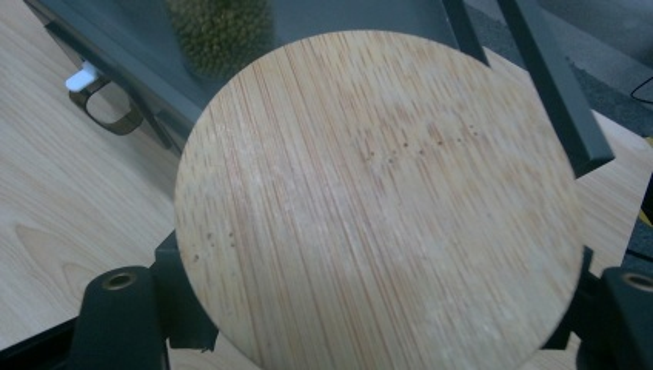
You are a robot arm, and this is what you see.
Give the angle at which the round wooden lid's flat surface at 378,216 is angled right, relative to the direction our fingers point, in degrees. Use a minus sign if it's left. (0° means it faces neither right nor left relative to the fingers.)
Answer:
-2
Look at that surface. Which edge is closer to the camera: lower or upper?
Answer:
Lower
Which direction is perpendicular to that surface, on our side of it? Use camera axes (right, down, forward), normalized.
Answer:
(-0.03, -0.30, -0.95)
